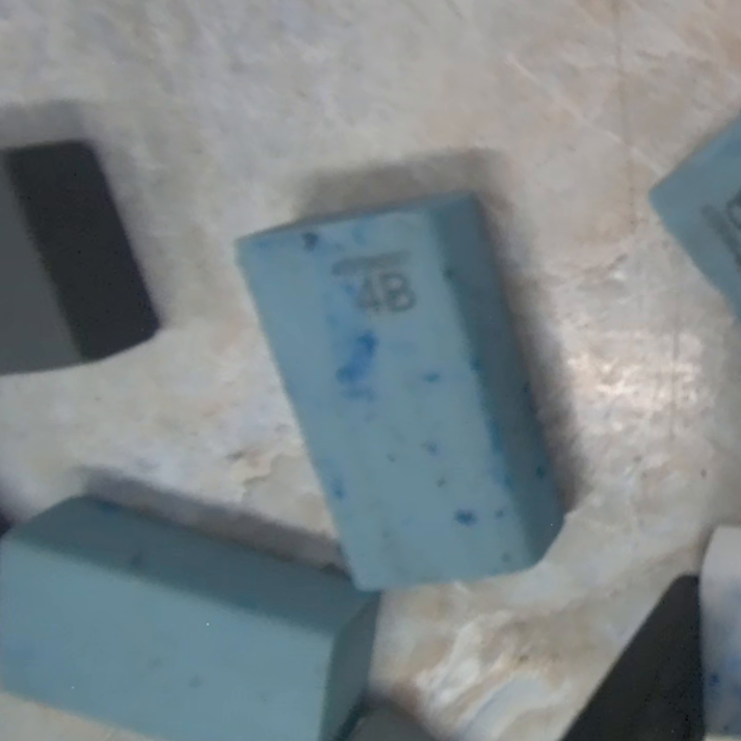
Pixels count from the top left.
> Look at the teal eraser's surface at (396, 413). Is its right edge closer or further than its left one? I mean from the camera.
closer
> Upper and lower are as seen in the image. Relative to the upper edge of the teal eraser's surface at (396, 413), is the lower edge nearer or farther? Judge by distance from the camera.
farther
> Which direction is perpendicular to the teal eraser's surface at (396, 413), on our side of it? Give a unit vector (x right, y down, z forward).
(-0.57, 0.39, -0.72)
